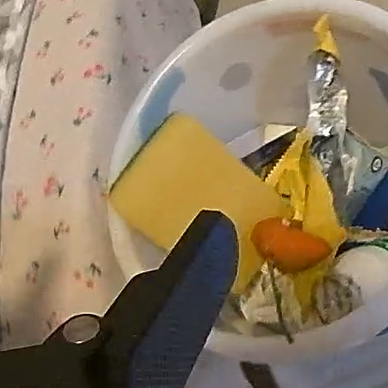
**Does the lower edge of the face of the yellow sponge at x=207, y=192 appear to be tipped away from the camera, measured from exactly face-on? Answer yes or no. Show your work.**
Normal (right, down, forward): [0.35, 0.27, -0.90]
Result: Yes

